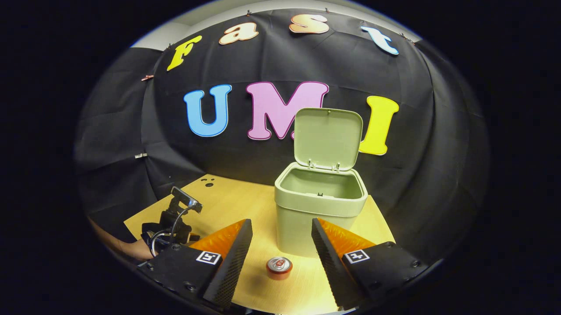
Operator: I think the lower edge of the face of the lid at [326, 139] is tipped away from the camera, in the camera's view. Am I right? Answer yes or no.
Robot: Yes.
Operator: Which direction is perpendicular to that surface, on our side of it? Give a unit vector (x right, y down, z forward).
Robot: (-0.34, 0.38, -0.86)
